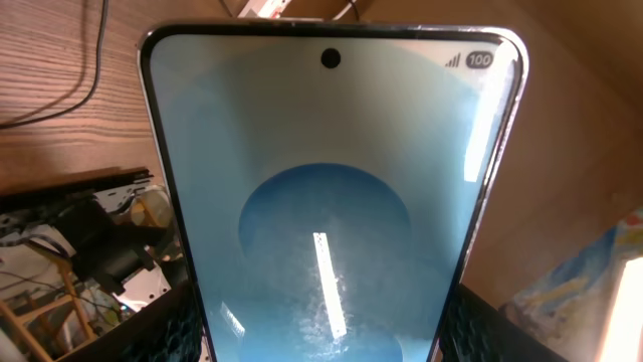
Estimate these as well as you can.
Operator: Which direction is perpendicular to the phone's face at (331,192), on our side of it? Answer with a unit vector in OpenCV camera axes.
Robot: (-0.03, 0.44, -0.90)
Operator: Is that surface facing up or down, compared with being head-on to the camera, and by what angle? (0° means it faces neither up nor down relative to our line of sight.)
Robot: 28 deg down
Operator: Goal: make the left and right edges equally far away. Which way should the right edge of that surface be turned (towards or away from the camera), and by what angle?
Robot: 0 deg
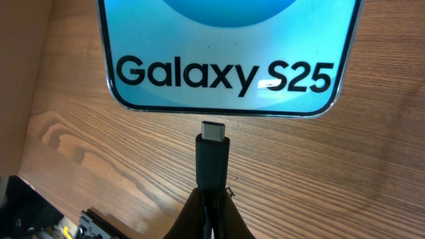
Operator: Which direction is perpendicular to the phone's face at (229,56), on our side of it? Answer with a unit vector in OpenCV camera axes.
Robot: (-0.07, 0.28, -0.96)
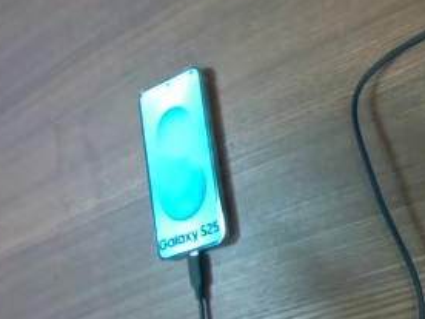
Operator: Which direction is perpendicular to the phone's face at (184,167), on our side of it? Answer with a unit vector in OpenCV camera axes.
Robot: (-0.70, -0.17, -0.70)
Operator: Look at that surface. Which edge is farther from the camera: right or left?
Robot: left
